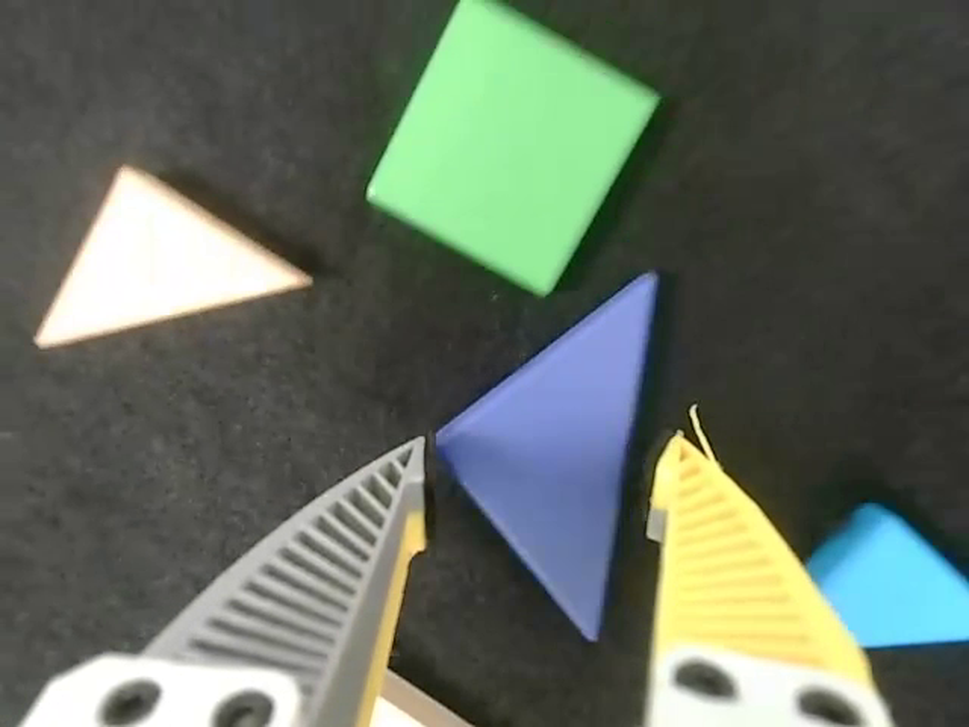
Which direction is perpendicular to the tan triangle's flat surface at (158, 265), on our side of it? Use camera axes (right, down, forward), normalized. [-0.03, 0.19, -0.98]
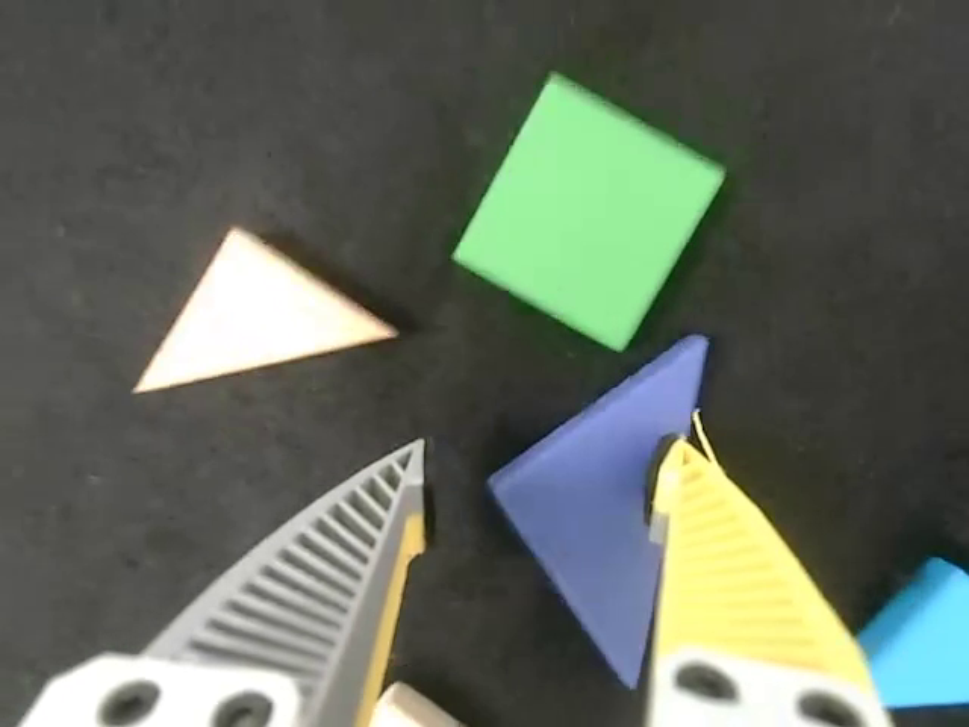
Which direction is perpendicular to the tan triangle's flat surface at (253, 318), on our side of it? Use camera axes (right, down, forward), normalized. [-0.04, 0.09, -1.00]
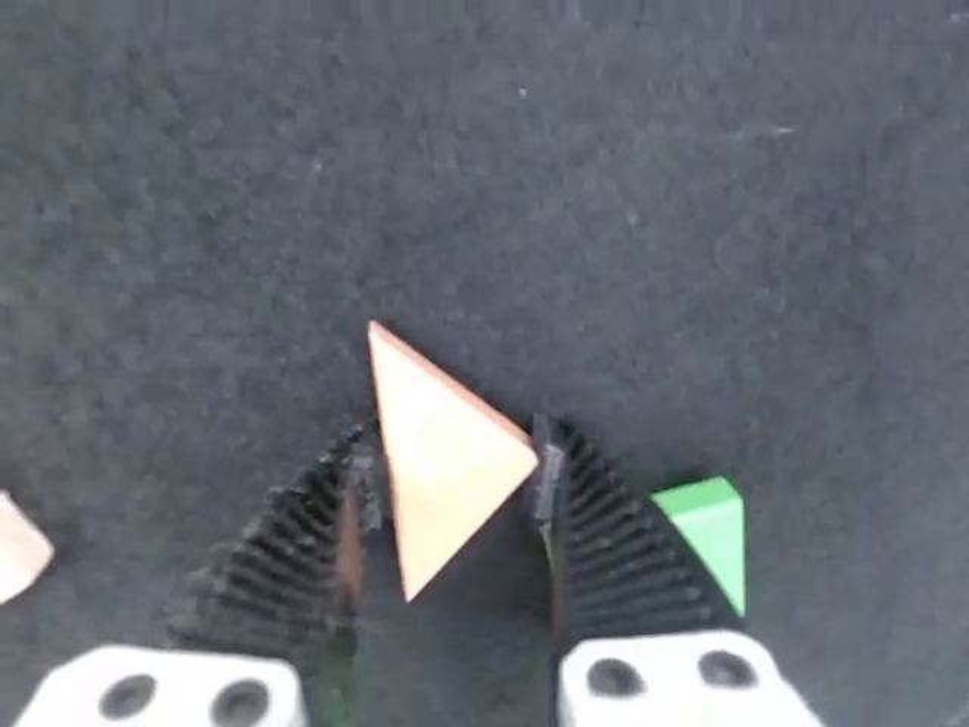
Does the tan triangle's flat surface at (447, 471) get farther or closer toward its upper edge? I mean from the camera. Closer
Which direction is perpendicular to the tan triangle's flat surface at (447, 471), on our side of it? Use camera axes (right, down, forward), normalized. [-0.01, 0.33, -0.94]
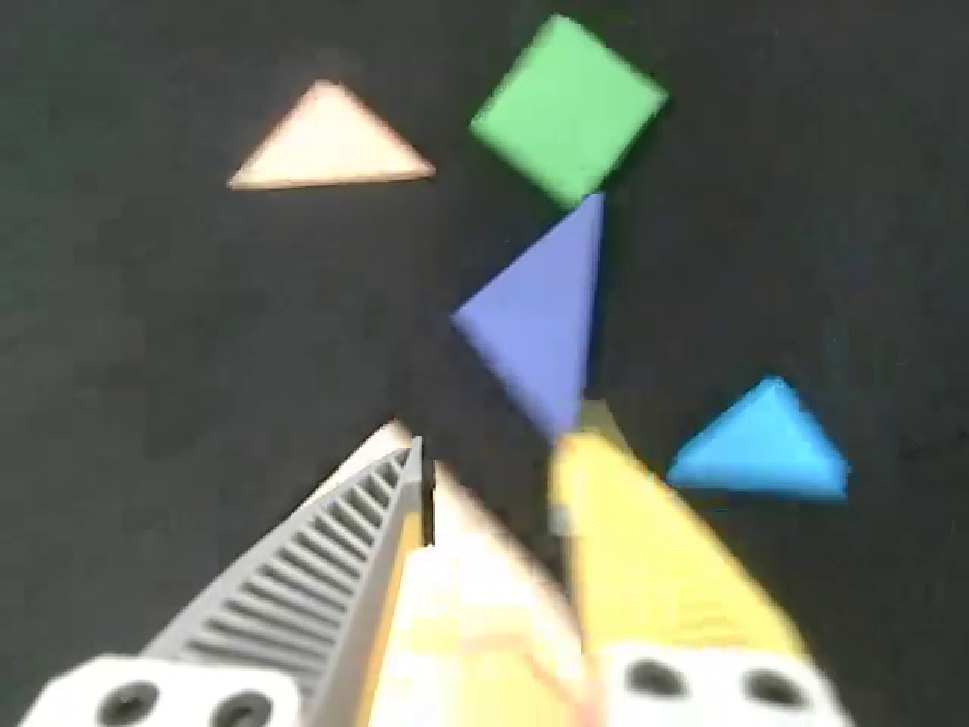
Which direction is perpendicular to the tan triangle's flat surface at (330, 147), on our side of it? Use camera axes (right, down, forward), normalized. [-0.03, -0.03, -1.00]
